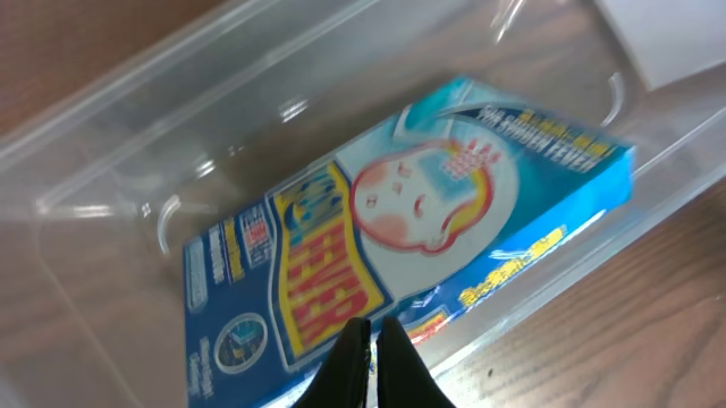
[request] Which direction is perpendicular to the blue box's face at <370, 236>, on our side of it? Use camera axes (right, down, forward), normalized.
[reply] [-0.35, -0.65, -0.67]
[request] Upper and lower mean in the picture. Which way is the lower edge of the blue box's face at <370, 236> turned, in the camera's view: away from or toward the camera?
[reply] toward
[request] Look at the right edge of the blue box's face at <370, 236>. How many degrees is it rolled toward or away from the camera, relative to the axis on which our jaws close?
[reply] toward by 21°
